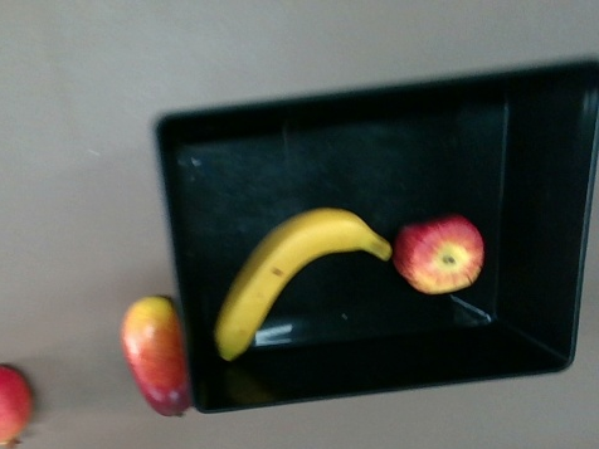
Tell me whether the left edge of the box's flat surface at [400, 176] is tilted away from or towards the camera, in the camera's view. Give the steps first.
Normal (right, down, forward): x=0.20, y=0.14, z=-0.97
Result: Towards the camera
